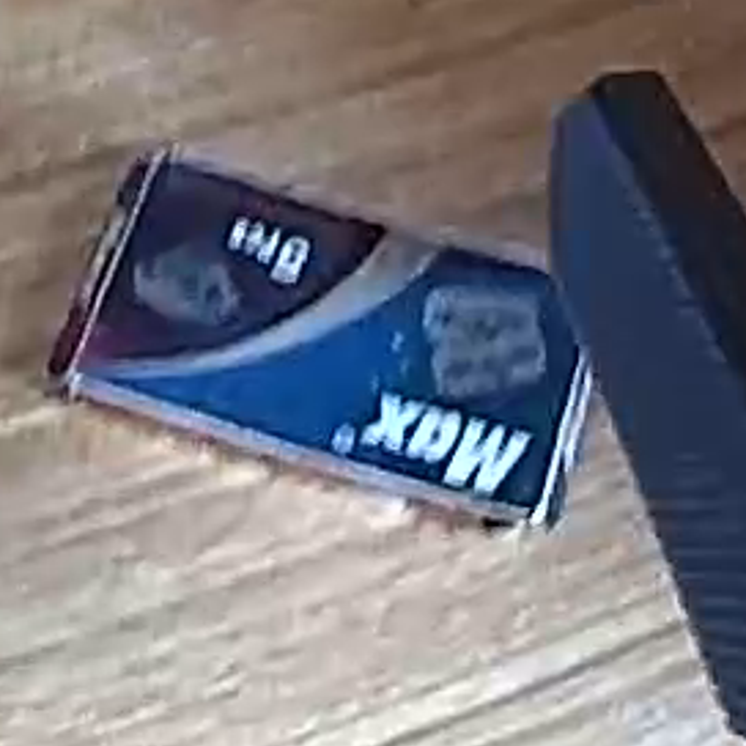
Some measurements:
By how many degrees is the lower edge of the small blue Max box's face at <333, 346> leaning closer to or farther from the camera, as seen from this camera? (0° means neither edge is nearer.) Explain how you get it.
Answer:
Normal (right, down, forward): [0.14, -0.28, -0.95]
Result: Closer by 17°.
